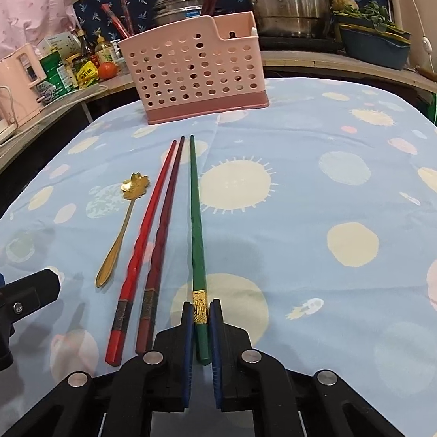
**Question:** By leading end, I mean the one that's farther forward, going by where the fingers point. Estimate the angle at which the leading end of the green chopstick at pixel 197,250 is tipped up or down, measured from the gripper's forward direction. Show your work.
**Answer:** Ends: upper 192,134; lower 204,365
Axis, lower to upper (right, down, forward): x=-0.10, y=-0.67, z=0.74
Fingers: x=-0.06, y=-0.13, z=0.99
Result: 34° up.

